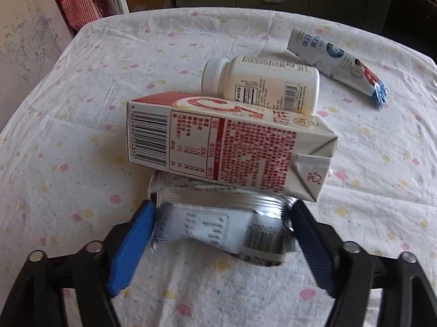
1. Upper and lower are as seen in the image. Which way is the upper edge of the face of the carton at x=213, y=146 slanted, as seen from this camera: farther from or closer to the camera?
closer to the camera
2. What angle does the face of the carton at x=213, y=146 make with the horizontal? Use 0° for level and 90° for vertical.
48 degrees
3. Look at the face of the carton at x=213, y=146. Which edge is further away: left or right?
the left edge
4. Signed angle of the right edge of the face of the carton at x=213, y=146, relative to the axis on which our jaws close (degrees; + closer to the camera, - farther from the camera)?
16
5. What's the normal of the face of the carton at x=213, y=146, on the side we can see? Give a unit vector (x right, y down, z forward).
(-0.29, 0.29, -0.91)
